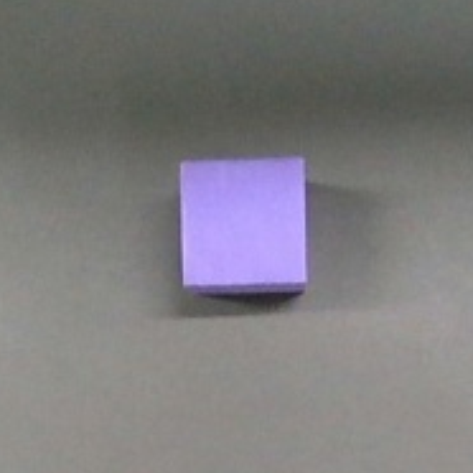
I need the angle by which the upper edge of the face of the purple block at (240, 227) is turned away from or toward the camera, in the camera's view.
Away from the camera by 6 degrees.

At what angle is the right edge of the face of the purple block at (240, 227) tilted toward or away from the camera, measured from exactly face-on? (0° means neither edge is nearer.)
Toward the camera by 4 degrees.

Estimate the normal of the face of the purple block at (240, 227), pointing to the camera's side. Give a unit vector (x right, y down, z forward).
[-0.08, -0.10, -0.99]

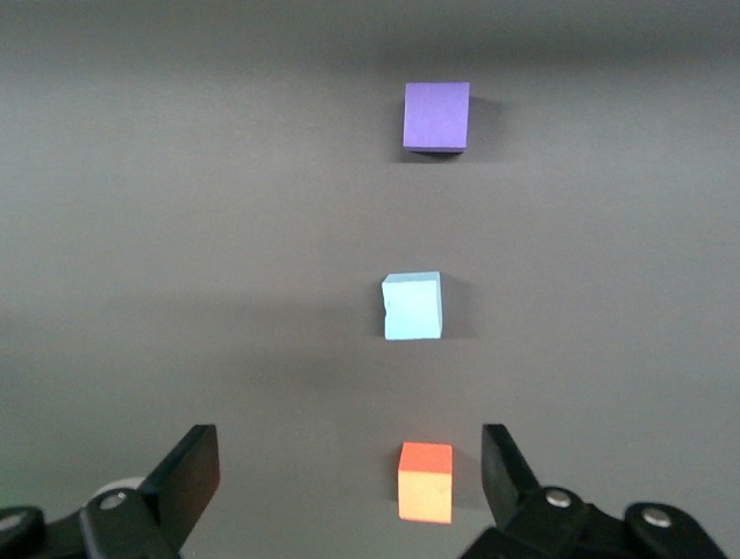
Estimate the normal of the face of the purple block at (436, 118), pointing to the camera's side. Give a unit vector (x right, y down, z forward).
[-0.20, 0.20, -0.96]

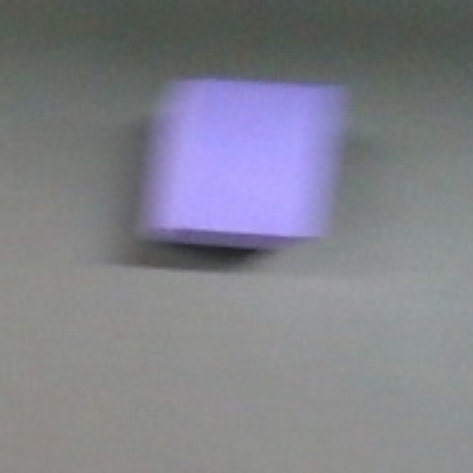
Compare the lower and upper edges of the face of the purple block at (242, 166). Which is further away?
The upper edge.

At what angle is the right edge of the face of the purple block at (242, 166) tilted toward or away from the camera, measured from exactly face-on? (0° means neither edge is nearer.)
Away from the camera by 10 degrees.

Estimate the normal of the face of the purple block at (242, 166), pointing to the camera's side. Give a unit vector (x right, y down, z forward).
[0.17, -0.08, -0.98]

